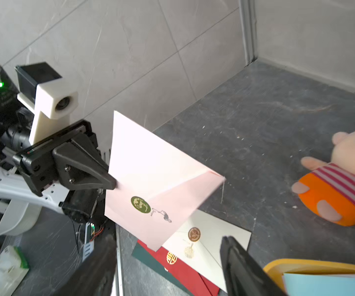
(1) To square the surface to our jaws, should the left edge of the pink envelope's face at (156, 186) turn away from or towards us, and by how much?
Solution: turn it 22° towards us
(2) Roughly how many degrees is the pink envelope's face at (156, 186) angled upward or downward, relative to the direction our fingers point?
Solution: 7° down
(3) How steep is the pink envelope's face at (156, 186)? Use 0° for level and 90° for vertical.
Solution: 68°
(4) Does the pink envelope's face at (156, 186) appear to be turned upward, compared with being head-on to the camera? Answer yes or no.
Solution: no
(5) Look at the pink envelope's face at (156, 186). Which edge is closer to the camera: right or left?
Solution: right
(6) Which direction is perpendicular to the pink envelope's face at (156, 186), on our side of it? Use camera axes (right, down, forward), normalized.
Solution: (-0.35, 0.50, -0.79)
